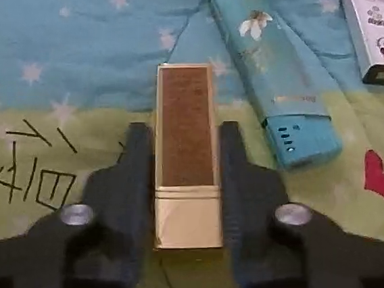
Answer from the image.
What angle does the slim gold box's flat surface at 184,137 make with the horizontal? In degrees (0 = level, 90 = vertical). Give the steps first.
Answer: Normal (right, down, forward): x=-0.02, y=-0.47, z=-0.88
Up: x=0.13, y=-0.41, z=-0.90
Result: 9 degrees
